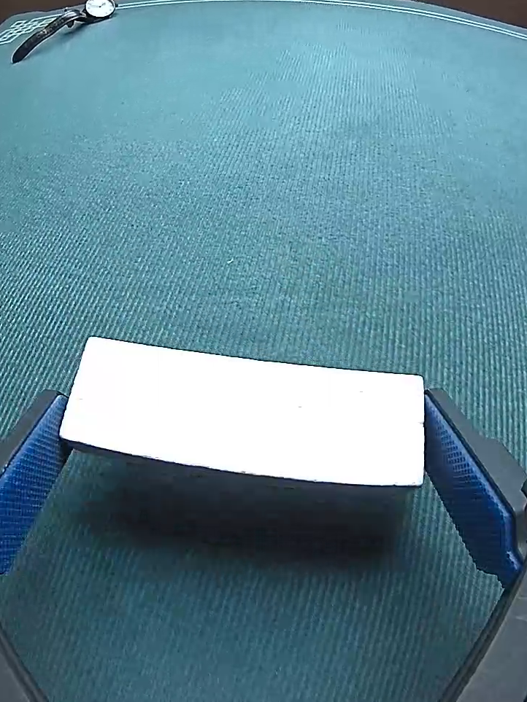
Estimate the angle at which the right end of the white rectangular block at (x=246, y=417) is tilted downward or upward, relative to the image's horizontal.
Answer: downward by 8 degrees
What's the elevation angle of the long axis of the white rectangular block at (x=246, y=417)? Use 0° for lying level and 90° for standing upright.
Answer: 2 degrees
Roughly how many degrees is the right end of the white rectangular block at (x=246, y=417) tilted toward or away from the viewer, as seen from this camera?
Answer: toward the viewer by 4 degrees
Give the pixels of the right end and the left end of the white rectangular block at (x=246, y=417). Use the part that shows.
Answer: (x=427, y=433) and (x=68, y=385)
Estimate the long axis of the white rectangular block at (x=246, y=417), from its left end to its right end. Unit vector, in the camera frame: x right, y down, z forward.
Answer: x=0.99, y=0.12, z=-0.04
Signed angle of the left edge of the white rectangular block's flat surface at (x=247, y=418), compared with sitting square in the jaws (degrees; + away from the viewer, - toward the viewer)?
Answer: 1
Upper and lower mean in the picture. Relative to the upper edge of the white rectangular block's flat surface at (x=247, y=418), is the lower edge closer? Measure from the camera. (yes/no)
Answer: yes
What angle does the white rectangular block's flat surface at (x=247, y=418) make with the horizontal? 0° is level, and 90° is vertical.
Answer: 3 degrees
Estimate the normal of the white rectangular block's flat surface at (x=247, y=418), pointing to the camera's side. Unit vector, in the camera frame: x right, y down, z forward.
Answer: x=0.02, y=-0.44, z=-0.90
